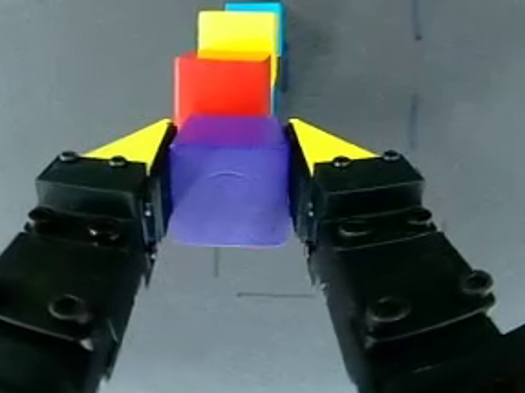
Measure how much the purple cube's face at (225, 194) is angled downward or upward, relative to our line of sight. downward by 33°
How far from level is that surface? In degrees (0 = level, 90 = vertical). 10°
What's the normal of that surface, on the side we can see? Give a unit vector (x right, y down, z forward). [0.02, 0.55, -0.83]
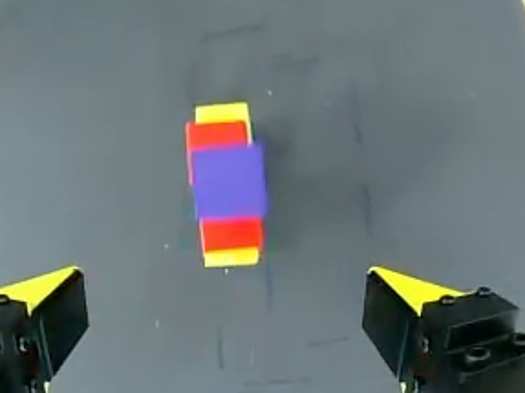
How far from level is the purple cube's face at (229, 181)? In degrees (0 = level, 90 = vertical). 4°
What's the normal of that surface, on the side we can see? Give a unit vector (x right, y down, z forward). [0.05, 0.01, -1.00]
